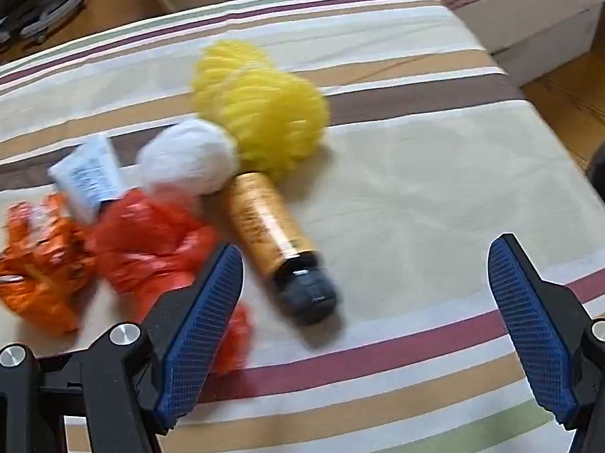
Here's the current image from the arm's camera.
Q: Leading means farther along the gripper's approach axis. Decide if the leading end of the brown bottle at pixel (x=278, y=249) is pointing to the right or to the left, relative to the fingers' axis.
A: Left
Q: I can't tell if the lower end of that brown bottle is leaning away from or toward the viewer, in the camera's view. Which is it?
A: Toward
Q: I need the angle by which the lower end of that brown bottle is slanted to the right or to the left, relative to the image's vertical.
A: Right by 31 degrees
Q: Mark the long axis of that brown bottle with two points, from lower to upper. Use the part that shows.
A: (x=322, y=319) and (x=237, y=177)
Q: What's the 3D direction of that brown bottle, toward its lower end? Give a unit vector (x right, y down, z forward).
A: [0.48, 0.75, -0.46]
